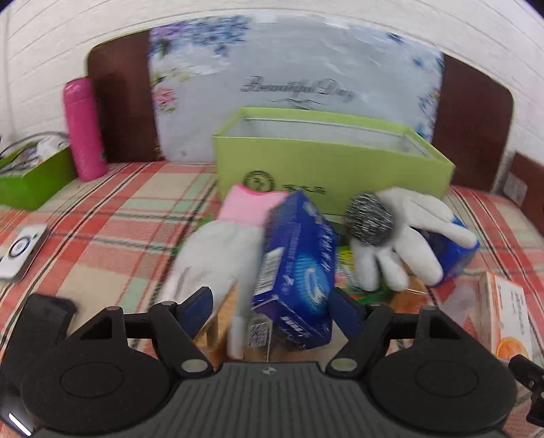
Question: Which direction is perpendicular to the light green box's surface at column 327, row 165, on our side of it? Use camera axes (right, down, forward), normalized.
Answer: x=-0.09, y=0.60, z=-0.80

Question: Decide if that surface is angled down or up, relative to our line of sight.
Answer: Down

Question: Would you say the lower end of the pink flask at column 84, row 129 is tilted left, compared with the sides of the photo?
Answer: Nope

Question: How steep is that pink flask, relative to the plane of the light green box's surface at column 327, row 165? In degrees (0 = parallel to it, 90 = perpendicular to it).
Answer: 7°

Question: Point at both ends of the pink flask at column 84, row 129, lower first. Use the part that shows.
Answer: column 93, row 179 and column 79, row 78

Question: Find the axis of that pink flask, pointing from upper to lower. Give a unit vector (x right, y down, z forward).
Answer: x=-0.04, y=0.86, z=0.50

